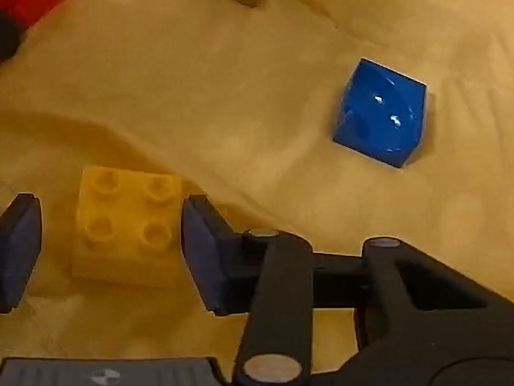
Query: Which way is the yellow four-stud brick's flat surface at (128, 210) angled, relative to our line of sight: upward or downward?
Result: Upward.
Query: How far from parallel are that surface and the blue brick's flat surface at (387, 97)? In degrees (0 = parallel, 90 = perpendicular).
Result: 22 degrees.
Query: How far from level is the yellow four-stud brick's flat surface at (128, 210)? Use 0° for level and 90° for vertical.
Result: 5 degrees.
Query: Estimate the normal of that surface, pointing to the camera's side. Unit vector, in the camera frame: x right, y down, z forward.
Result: (0.21, -0.35, -0.91)
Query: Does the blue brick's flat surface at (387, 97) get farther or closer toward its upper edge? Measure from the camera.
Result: Farther.
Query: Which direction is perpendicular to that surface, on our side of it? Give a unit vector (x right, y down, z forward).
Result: (-0.16, -0.27, -0.95)
